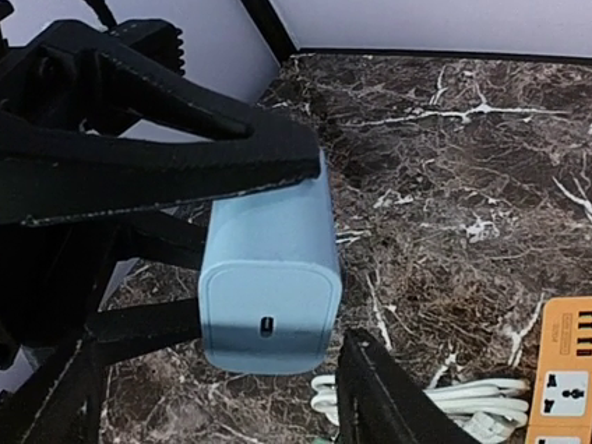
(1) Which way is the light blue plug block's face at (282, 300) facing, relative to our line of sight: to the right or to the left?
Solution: to the left
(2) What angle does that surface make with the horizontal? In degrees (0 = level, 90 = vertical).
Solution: 67 deg
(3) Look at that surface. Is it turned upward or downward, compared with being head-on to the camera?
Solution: downward
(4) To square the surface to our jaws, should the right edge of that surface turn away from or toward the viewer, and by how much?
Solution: turn it away from the viewer by 14 deg
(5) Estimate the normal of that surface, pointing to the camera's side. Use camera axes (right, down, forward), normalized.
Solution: x=-0.10, y=0.51, z=-0.85
